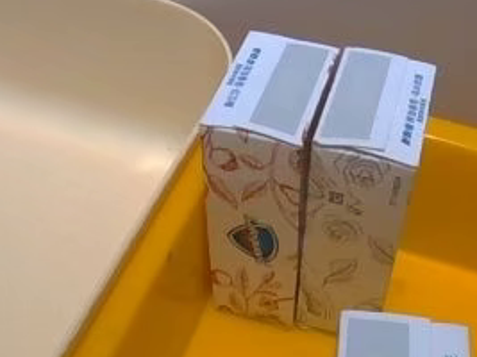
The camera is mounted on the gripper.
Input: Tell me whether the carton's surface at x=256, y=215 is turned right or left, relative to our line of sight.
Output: Left.
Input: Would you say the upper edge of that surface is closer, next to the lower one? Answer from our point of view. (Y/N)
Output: Y
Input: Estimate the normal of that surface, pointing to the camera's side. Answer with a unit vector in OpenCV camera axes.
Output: [-0.30, 0.62, -0.72]
